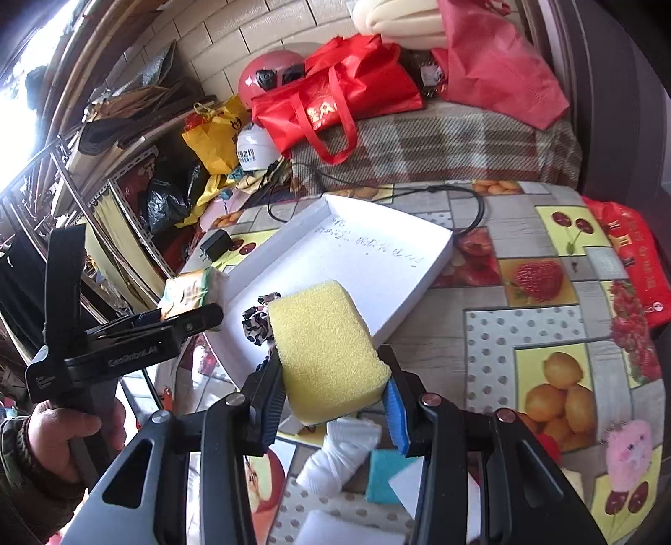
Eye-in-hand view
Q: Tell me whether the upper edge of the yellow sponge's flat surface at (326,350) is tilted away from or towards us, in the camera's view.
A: Away.
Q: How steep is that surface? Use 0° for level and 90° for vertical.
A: 9 degrees.
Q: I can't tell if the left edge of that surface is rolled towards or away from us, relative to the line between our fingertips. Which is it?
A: Away.
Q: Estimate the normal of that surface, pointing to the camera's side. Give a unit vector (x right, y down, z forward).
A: (-0.14, -0.69, -0.71)
